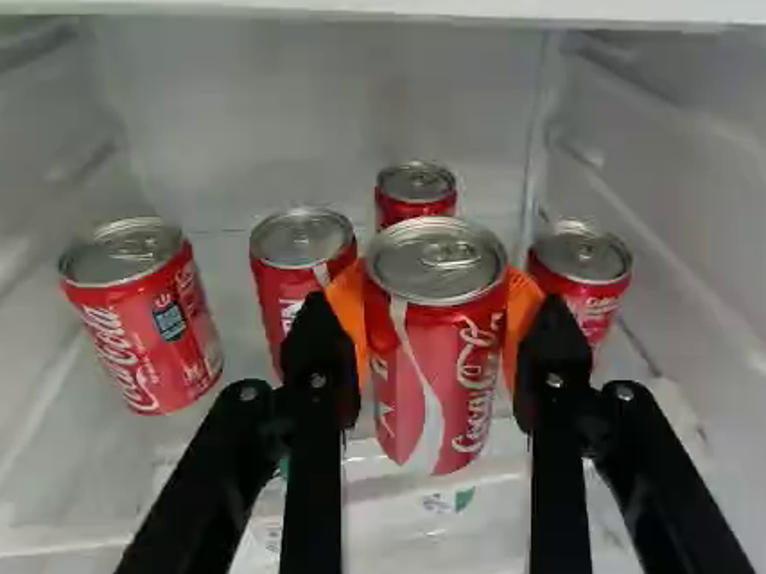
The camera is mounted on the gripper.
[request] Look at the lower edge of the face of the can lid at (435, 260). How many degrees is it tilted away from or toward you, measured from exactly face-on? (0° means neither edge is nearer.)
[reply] toward me by 47 degrees
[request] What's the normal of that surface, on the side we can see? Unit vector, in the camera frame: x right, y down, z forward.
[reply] (-0.05, -0.69, -0.72)
